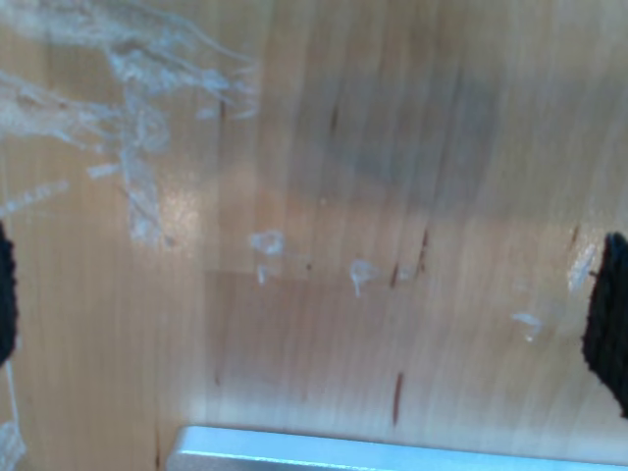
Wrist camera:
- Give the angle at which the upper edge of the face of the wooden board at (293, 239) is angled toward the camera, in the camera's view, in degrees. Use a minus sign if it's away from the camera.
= 29
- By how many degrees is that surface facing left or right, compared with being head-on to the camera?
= Left by 8°.
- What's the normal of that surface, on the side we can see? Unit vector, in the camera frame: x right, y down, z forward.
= x=-0.09, y=0.48, z=-0.87
